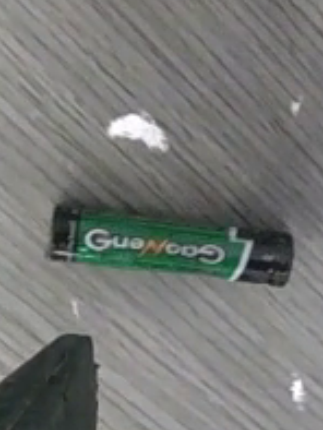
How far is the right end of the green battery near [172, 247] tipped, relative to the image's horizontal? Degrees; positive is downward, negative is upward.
6

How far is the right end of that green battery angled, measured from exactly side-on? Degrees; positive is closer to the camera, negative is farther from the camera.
-6

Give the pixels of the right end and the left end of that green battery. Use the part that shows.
[292, 260] and [51, 234]

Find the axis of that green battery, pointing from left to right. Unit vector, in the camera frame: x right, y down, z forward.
x=0.99, y=0.11, z=0.09

